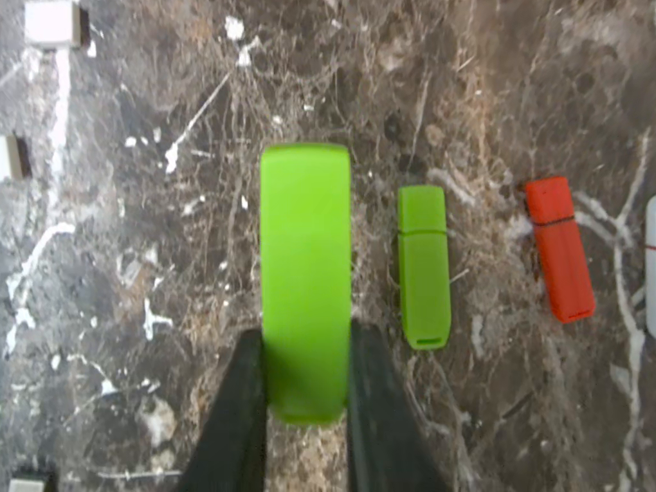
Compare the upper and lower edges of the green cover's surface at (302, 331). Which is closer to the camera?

the upper edge

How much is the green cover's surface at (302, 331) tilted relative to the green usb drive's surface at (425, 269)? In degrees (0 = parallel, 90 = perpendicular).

16 degrees

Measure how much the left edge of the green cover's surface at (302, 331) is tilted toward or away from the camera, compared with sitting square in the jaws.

3 degrees away from the camera

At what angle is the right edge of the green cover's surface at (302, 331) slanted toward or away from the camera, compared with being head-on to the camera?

5 degrees toward the camera

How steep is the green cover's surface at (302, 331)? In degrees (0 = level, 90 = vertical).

16 degrees

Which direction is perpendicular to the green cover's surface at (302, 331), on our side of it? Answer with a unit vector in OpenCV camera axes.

[-0.02, 0.40, -0.92]

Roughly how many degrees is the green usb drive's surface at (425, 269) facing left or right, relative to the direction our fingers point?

6 degrees right

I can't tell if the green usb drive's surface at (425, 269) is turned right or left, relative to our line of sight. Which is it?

right

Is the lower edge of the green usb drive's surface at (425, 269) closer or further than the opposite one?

further

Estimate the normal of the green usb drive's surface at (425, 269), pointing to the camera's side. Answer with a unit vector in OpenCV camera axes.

[0.12, 0.15, -0.98]

